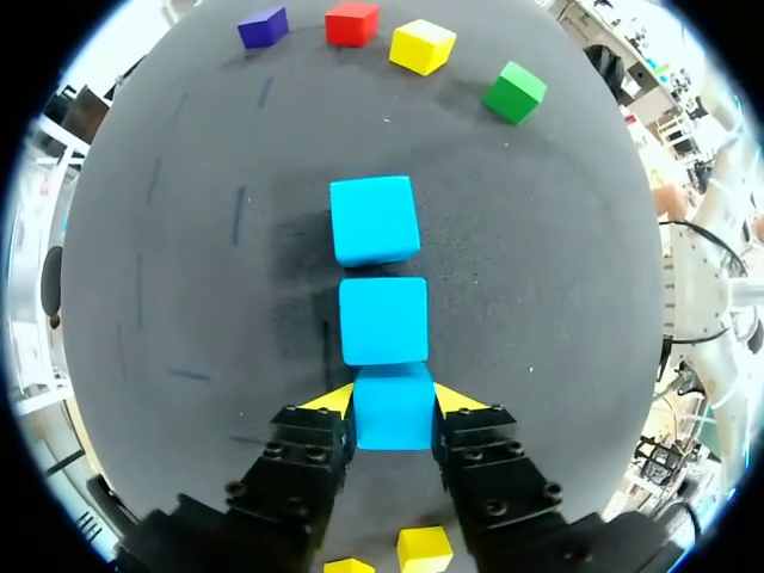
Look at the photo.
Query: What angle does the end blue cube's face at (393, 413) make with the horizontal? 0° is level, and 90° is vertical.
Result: 6 degrees
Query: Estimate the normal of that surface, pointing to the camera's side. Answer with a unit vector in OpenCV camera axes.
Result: [-0.02, -0.10, -0.99]
